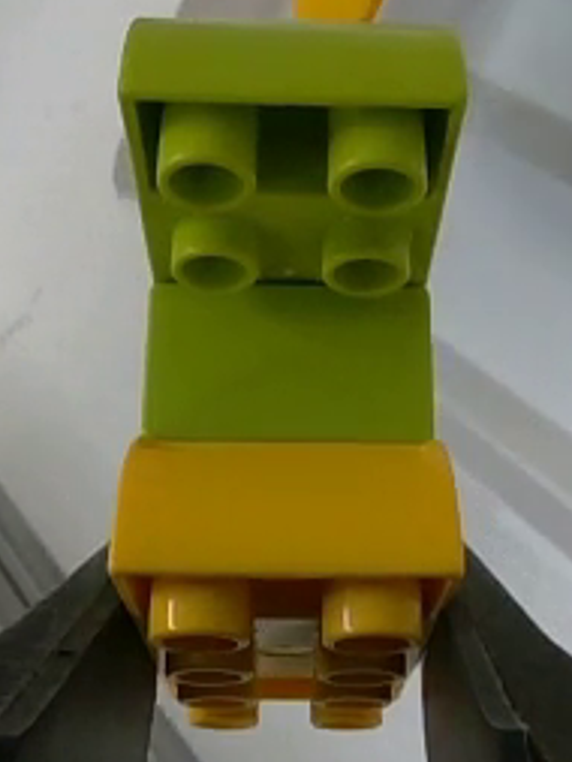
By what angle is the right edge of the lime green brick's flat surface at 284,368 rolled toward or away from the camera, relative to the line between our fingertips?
1 degree away
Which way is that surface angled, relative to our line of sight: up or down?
up
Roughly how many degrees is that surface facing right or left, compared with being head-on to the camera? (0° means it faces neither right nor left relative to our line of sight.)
2 degrees left
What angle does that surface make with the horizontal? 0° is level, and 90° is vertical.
46 degrees
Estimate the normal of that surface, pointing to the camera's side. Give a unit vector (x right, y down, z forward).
x=-0.03, y=-0.36, z=-0.93
